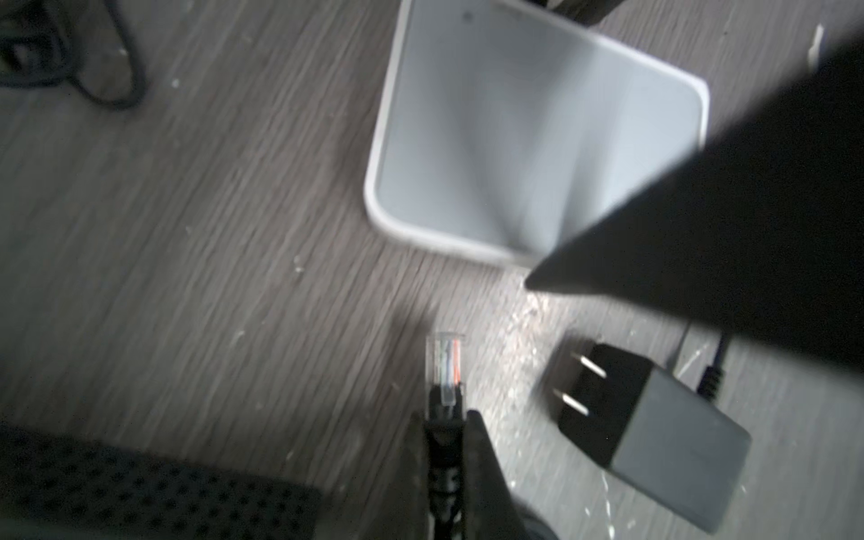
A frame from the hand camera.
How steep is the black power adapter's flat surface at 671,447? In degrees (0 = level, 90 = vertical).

1°

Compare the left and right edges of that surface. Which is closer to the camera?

left

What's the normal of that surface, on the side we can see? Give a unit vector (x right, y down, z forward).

(0.20, 0.04, -0.98)

